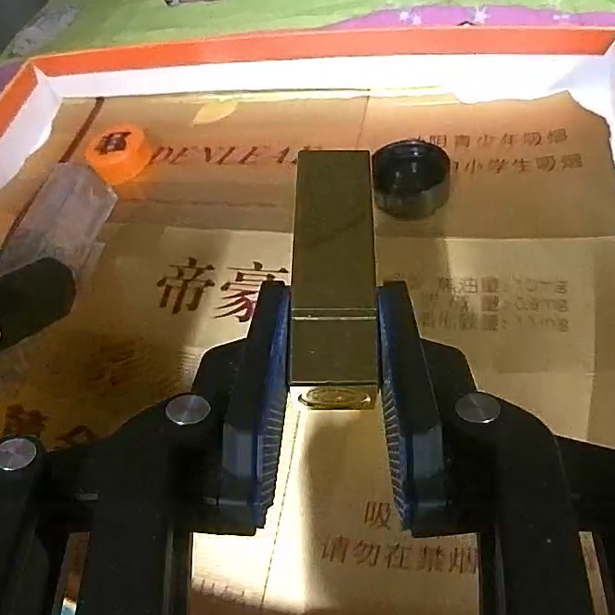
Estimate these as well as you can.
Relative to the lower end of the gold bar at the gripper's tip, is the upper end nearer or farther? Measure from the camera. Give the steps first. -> Ends: upper (330, 150); lower (336, 408)
Axis, lower to upper (right, down, forward): (0.01, -0.90, 0.44)
Result: farther
